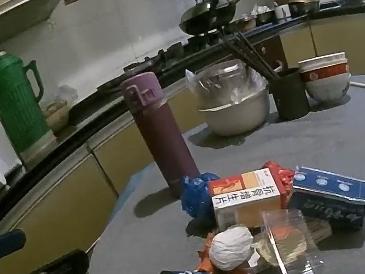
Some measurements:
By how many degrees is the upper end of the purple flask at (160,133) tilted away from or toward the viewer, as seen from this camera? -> 17 degrees toward the viewer
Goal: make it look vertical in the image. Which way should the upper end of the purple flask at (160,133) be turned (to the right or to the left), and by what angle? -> Turn it 26 degrees to the right
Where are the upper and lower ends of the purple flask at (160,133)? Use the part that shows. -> (134,75) and (190,190)
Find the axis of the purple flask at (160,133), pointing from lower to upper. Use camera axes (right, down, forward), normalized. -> [-0.42, -0.85, -0.33]
